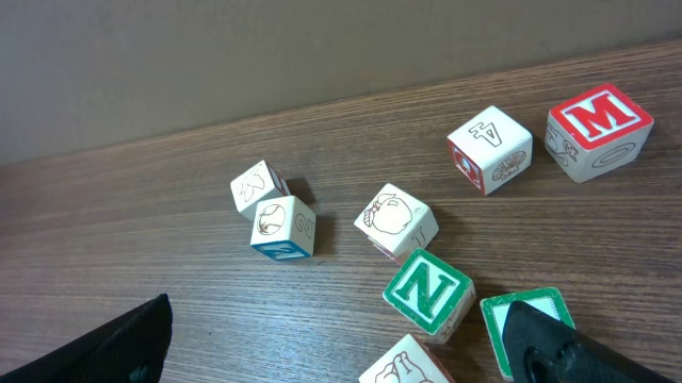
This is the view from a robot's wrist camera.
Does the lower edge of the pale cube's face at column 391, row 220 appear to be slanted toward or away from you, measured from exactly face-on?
toward me

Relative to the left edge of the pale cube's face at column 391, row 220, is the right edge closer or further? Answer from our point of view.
closer

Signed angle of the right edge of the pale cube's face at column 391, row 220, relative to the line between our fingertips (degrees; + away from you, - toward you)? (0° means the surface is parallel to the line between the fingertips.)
-23

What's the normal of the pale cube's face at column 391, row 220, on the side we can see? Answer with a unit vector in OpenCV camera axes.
(-0.39, -0.48, -0.79)

